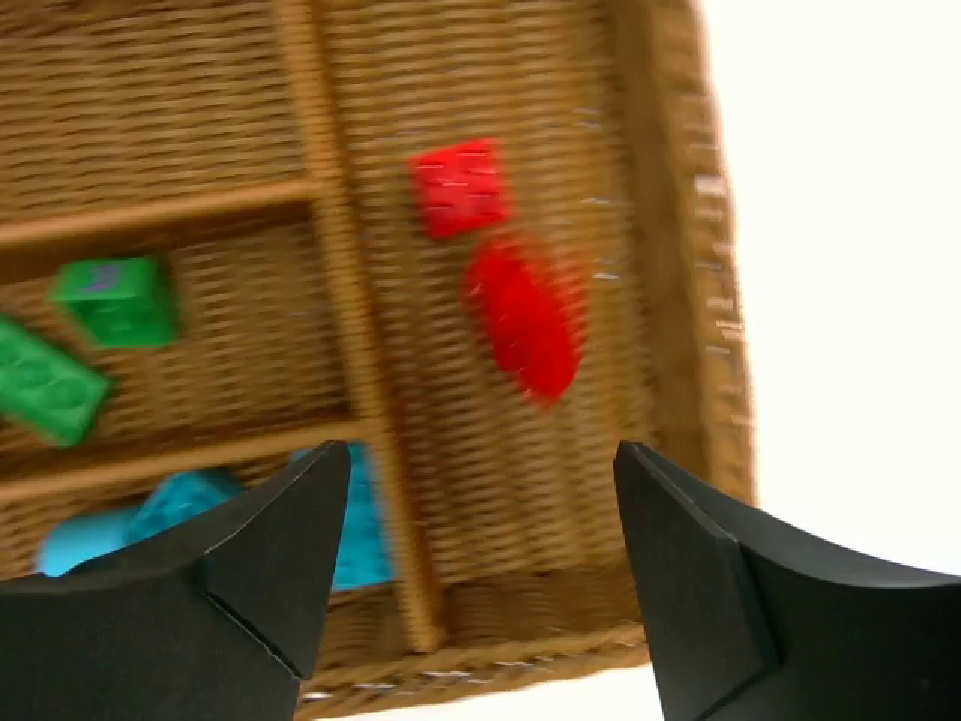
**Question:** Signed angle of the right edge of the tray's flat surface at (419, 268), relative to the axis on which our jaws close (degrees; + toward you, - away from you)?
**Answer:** 1

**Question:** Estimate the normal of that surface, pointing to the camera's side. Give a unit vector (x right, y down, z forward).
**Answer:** [-0.03, 0.12, -0.99]

